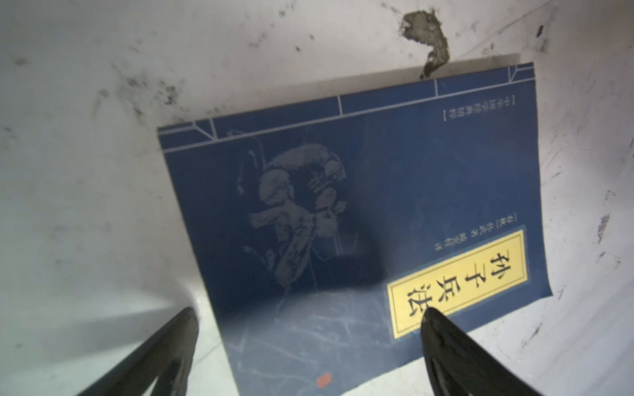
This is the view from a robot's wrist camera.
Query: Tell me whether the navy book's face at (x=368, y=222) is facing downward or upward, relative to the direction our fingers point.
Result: upward
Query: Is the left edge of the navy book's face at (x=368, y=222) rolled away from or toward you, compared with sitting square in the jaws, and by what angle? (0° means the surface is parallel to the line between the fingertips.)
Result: 15 degrees toward me
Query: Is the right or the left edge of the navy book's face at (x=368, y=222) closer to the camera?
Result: the left edge
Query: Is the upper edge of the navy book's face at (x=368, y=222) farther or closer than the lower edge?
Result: closer
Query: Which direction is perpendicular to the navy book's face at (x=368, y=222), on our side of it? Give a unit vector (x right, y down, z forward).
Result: x=0.29, y=0.17, z=-0.94
